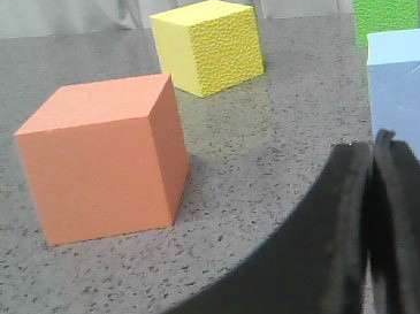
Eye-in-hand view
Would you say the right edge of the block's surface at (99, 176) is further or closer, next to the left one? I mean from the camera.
Closer.
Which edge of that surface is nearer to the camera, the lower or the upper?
The upper edge.
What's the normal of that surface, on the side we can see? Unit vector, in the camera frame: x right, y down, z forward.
(-0.08, 0.47, -0.88)
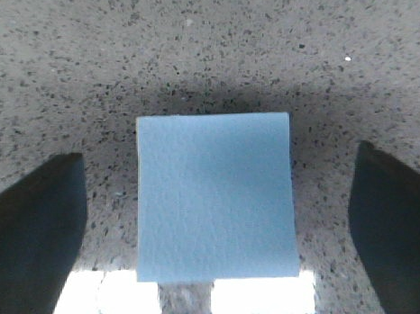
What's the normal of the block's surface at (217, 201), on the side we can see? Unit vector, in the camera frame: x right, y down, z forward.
(0.05, -0.03, -1.00)
